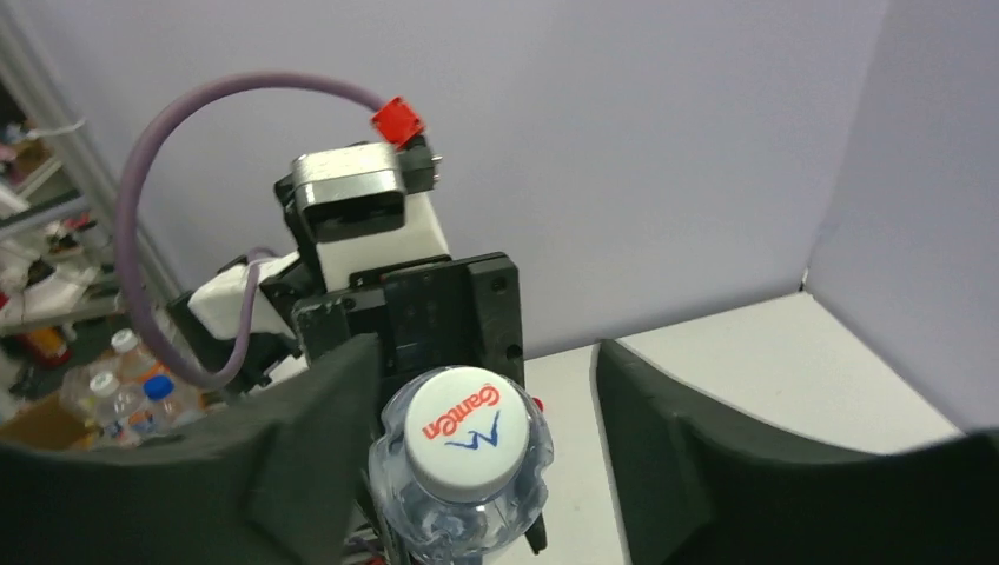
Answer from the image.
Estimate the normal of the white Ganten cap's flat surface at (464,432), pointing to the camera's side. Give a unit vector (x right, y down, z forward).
x=0.01, y=-0.47, z=-0.89
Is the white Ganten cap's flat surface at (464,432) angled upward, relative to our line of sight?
yes
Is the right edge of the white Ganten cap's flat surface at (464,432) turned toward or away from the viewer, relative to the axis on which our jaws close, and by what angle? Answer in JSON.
{"direction": "none", "degrees": 0}
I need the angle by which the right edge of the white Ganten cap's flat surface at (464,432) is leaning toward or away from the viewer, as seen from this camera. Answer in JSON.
{"direction": "toward", "degrees": 3}
